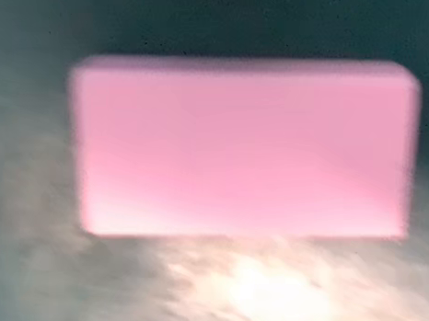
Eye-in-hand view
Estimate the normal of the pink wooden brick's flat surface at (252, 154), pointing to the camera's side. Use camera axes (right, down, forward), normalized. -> x=-0.08, y=0.33, z=-0.94
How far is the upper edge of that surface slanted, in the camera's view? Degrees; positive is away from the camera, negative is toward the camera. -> -19
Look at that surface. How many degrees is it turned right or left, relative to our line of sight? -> Left by 1°.
